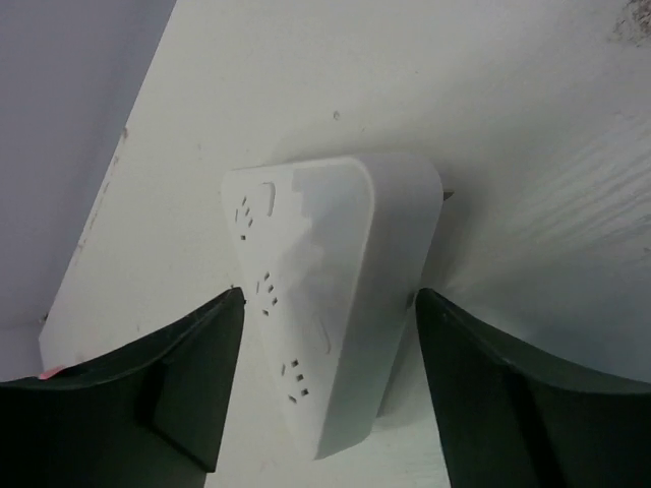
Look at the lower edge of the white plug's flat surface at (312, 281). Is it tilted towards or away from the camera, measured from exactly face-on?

Away.

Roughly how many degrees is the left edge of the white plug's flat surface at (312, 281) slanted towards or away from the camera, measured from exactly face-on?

55 degrees away.

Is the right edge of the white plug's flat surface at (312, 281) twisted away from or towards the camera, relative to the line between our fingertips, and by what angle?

51 degrees towards.

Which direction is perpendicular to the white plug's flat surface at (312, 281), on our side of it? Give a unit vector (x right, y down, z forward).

[-0.80, 0.07, -0.60]

